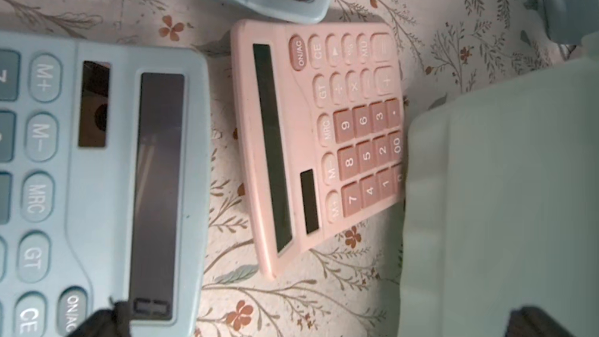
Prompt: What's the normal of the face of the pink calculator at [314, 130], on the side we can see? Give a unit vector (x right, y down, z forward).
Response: [0.65, 0.05, -0.76]

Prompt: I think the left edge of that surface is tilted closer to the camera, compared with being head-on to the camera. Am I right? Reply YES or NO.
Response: YES

